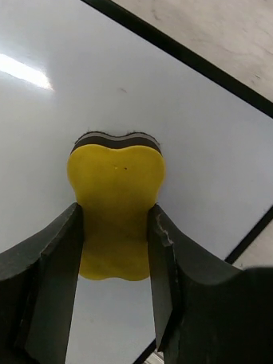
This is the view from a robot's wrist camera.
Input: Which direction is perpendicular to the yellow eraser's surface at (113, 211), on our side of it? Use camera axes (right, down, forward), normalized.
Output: [0.02, 0.46, -0.89]
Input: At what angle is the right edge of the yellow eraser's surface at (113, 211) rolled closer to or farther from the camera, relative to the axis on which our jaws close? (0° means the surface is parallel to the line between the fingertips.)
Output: 0°
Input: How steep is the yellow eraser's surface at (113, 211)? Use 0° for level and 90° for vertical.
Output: 24°
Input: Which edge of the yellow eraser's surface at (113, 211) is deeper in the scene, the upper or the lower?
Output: lower
